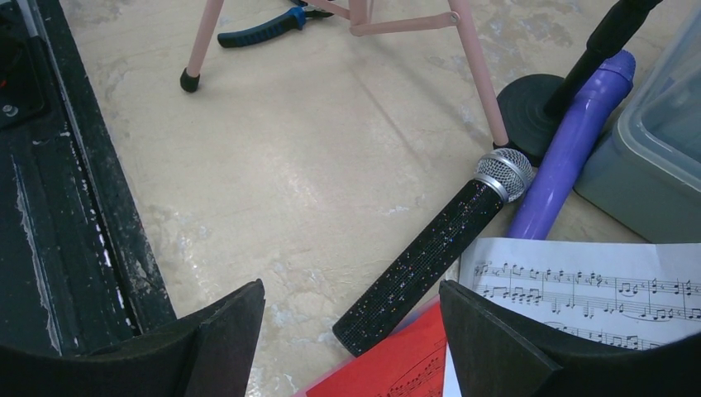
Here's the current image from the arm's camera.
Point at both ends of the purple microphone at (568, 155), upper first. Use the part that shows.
(623, 50) and (522, 243)

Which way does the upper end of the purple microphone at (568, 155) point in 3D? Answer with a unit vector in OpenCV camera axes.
[0.52, -0.84, 0.13]

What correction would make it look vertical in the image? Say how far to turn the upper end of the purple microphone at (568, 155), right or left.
turn it 28 degrees left

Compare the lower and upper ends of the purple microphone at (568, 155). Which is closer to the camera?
the lower end

